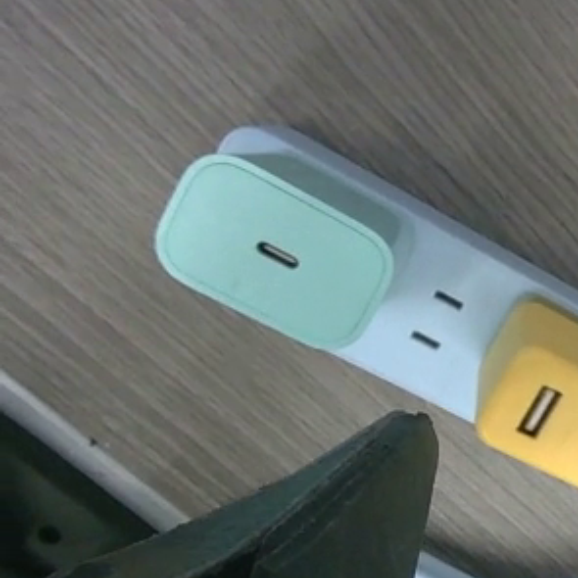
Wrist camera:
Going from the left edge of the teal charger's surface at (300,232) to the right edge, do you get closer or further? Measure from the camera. Closer
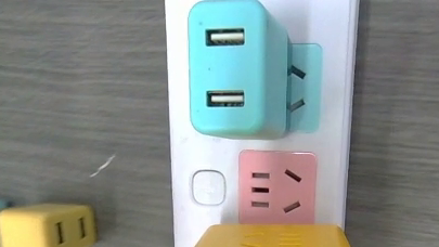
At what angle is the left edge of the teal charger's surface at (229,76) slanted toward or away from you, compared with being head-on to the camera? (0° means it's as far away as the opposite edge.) Away by 9°
